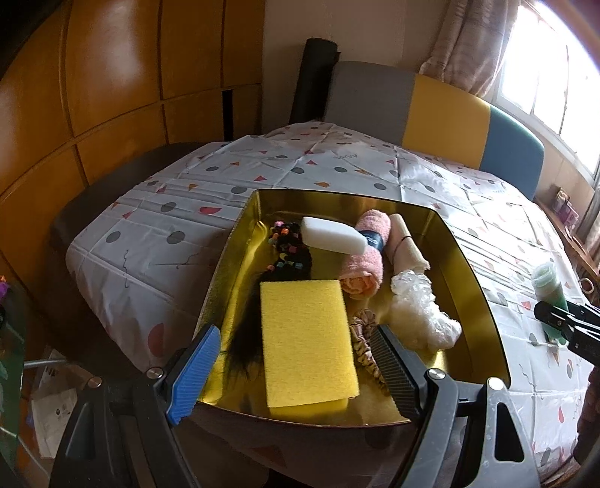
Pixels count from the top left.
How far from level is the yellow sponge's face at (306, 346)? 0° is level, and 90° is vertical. 14 deg
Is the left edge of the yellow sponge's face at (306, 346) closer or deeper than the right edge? Closer
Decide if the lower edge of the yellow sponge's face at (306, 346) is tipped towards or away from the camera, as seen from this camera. Towards the camera
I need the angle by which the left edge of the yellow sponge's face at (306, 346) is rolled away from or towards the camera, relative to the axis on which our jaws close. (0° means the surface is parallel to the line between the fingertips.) 7 deg towards the camera
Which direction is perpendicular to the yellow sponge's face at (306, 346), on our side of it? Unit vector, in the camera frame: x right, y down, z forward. [0.16, -0.58, -0.80]
